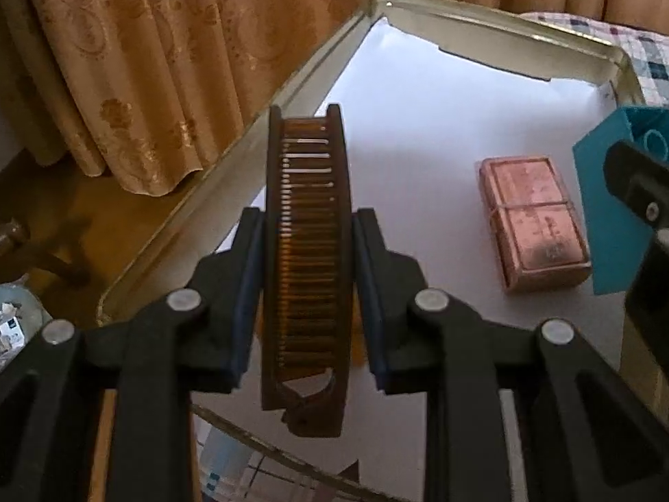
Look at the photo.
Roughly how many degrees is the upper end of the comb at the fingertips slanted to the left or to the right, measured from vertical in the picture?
1 degree right
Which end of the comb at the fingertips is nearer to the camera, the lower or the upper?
Lower
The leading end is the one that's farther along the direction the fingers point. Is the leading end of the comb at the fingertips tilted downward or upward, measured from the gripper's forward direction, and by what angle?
40 degrees up
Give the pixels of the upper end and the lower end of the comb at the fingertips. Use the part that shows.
(310, 105) and (305, 437)
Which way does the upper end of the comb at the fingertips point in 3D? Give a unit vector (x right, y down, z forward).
x=-0.01, y=-0.96, z=0.29
